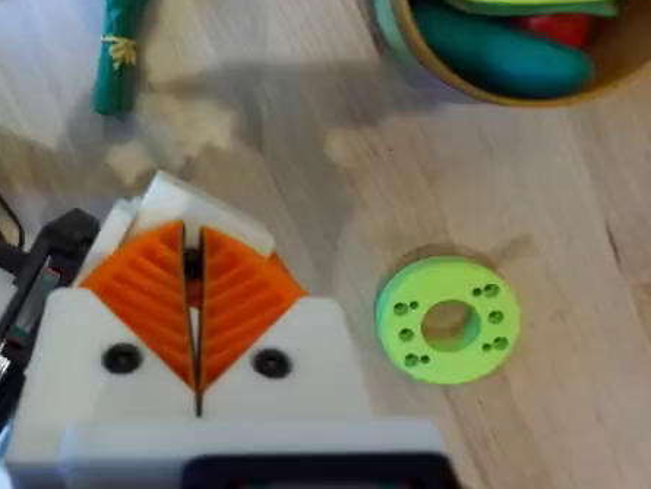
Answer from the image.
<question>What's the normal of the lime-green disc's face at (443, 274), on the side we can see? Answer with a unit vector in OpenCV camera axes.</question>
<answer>(0.13, 0.28, -0.95)</answer>
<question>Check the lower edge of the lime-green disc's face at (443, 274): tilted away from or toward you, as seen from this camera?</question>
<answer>away</answer>
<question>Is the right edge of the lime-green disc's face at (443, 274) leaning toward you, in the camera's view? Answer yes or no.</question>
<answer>no</answer>
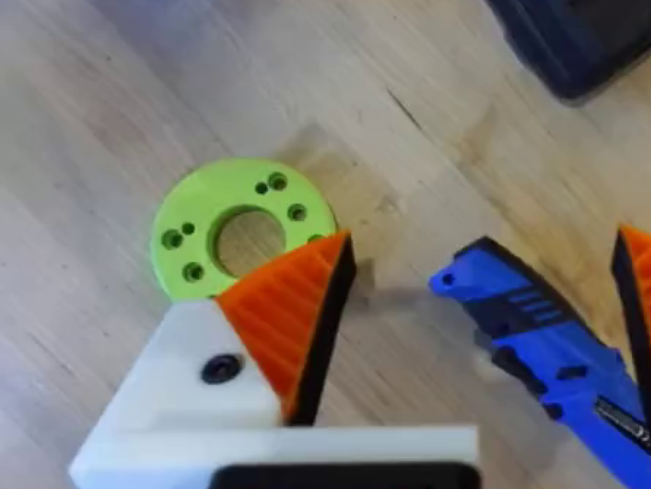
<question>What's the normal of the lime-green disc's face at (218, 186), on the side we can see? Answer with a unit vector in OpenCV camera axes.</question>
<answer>(-0.02, -0.08, -1.00)</answer>
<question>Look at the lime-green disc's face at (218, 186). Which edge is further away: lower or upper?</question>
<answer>the upper edge</answer>
